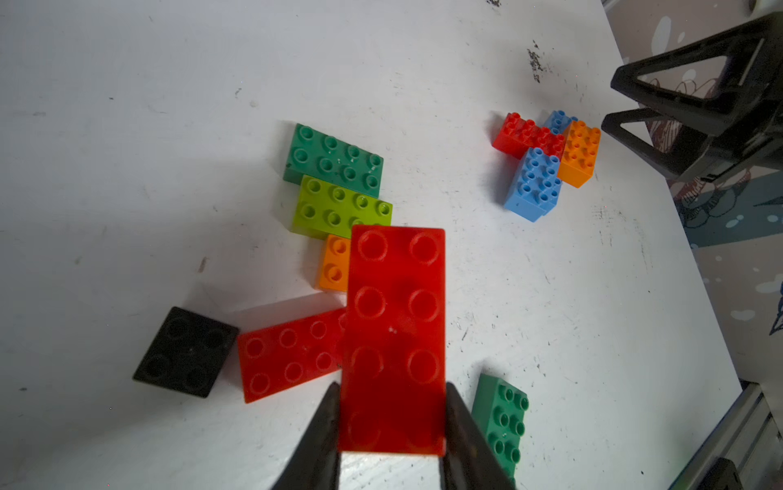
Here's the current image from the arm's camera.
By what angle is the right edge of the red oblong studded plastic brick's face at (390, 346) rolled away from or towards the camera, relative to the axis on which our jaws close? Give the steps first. Normal (right, down, forward): (0.04, -0.16, -0.99)
Line between the fingertips: (1.00, 0.00, 0.00)
Result: 2 degrees away from the camera
